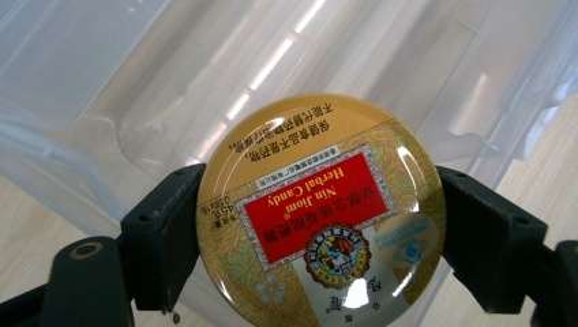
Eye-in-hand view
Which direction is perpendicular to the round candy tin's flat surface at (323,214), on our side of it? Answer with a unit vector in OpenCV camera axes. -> x=0.02, y=-0.05, z=-1.00
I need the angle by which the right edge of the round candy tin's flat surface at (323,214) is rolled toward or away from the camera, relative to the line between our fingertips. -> away by 1°
